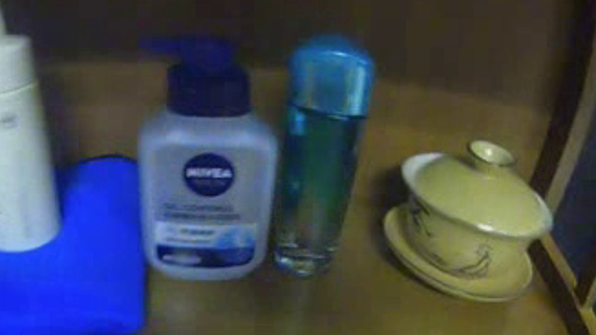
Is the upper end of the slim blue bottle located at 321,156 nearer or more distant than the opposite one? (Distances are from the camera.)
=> Nearer.
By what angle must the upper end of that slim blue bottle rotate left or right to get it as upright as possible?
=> 0°.
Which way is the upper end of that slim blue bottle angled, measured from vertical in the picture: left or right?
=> Right.
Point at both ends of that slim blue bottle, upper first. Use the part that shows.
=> 334,36 and 298,276
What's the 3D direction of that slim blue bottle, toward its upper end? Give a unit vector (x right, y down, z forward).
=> [0.12, -0.85, -0.51]
